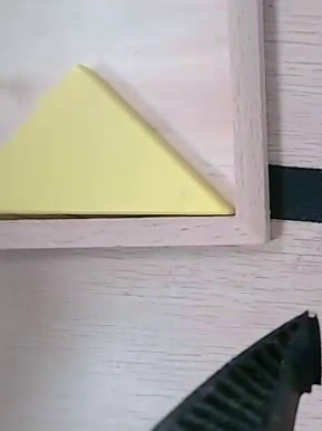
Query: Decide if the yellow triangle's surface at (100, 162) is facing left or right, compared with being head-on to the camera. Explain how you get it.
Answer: Normal (right, down, forward): x=-0.35, y=0.07, z=-0.93
Result: left
